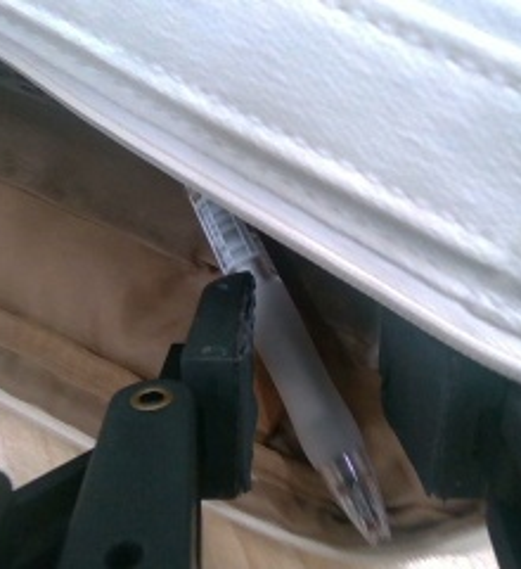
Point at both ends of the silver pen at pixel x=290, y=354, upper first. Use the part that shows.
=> x=209, y=184 and x=380, y=542
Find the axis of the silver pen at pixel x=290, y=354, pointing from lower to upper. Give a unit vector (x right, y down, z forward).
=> (-0.40, -0.83, 0.38)
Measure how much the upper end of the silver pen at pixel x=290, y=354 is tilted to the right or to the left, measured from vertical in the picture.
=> 25° to the left
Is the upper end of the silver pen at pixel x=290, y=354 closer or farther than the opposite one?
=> Farther
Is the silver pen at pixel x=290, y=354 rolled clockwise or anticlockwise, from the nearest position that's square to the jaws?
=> Anticlockwise
